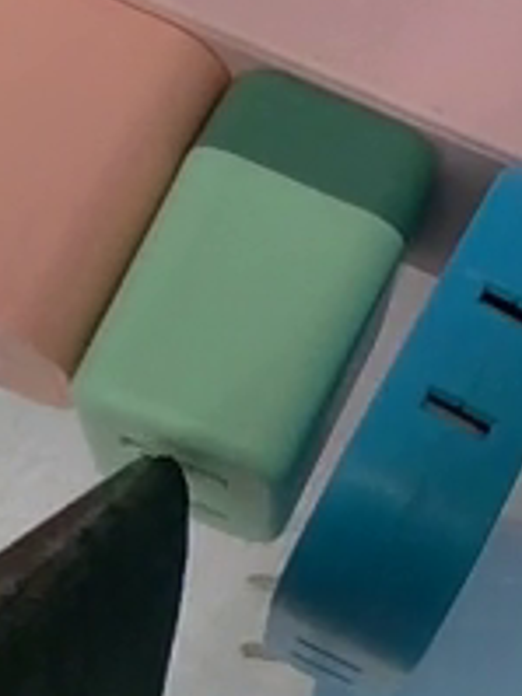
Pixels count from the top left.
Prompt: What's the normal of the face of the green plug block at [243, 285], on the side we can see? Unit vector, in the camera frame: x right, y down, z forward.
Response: x=0.00, y=-0.26, z=-0.97

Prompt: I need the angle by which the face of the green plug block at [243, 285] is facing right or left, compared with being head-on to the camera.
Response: Left by 1 degree.

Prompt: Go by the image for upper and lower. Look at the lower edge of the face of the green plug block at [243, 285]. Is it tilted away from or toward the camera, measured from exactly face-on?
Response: Toward.

